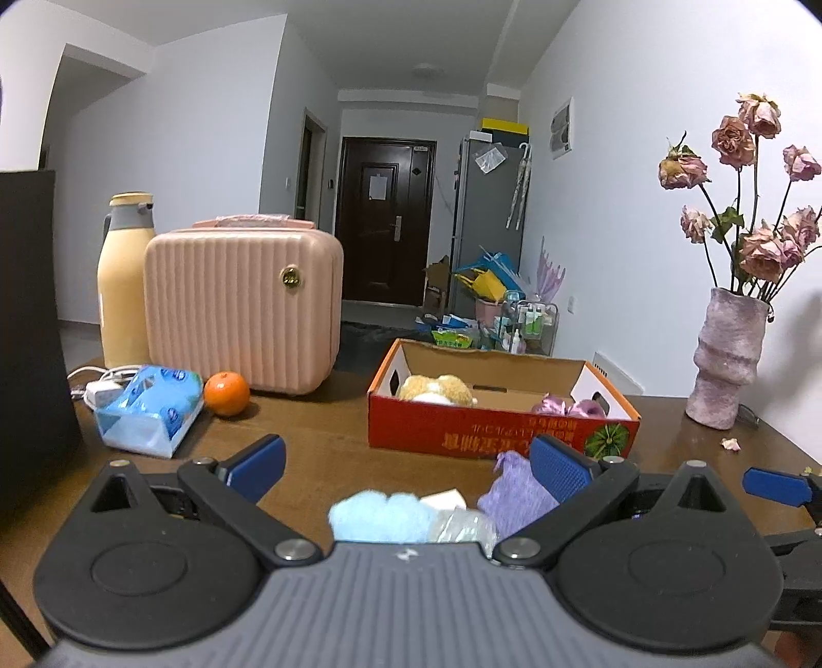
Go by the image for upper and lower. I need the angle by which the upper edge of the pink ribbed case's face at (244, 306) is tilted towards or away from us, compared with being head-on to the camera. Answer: 12 degrees towards us
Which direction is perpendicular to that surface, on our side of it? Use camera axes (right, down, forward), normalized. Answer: (0.00, 0.26, -0.96)
